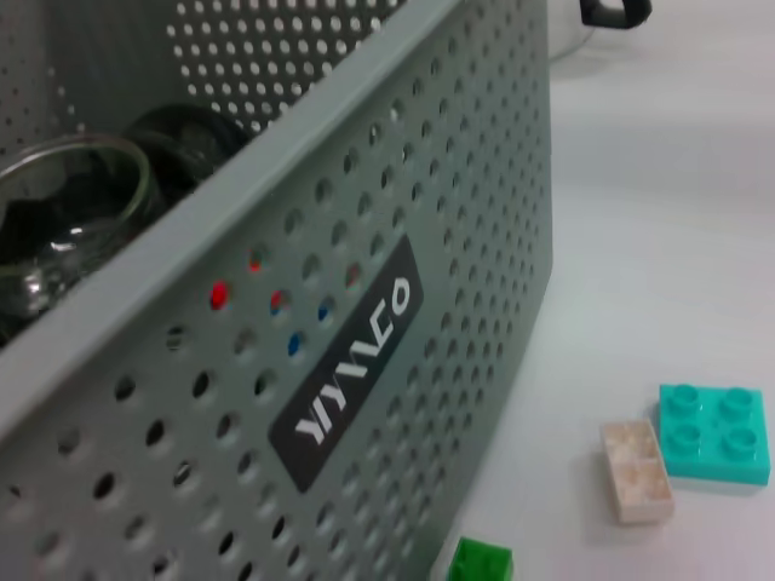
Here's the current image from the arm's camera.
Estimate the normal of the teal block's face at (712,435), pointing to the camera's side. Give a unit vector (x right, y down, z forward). (-0.21, -0.74, -0.64)
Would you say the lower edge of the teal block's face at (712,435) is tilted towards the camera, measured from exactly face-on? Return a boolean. True
